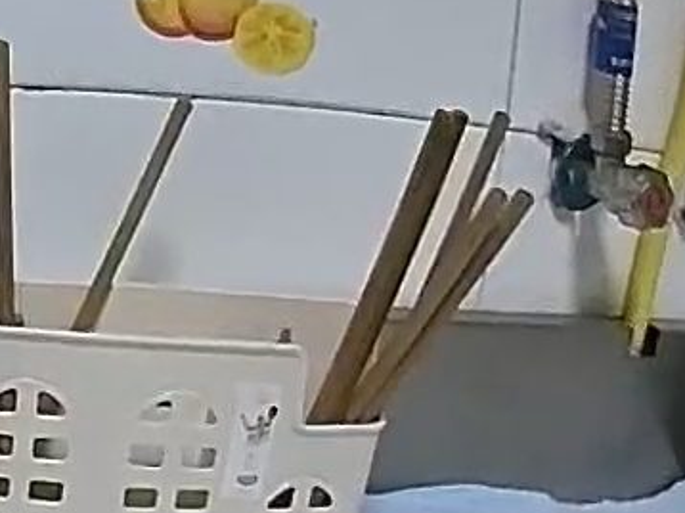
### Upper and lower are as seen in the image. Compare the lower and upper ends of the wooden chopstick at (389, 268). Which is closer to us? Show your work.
Ends: upper (454, 107); lower (319, 427)
Axis, lower to upper (right, down, forward): x=0.37, y=-0.87, z=-0.34
Result: the upper end

